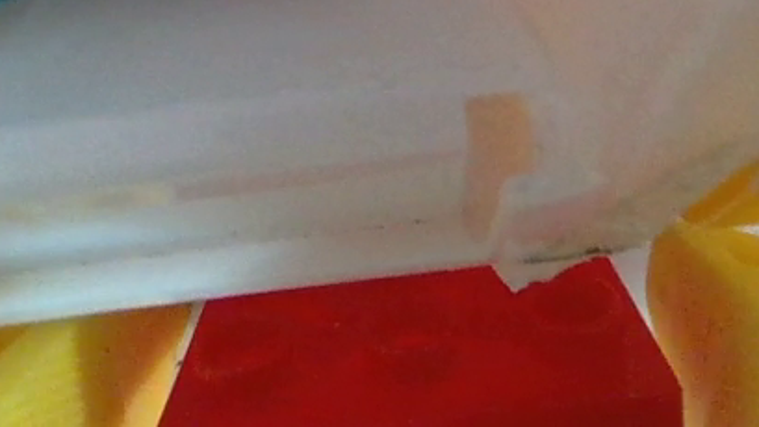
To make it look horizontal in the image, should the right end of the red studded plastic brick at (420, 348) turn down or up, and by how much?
turn it 2° down

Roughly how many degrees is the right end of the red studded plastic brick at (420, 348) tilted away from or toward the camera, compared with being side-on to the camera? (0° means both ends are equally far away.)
2° toward the camera

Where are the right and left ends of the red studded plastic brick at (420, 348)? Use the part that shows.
(671, 337) and (169, 357)

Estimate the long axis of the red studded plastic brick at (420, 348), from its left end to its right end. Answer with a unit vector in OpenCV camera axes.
(1.00, -0.04, -0.09)

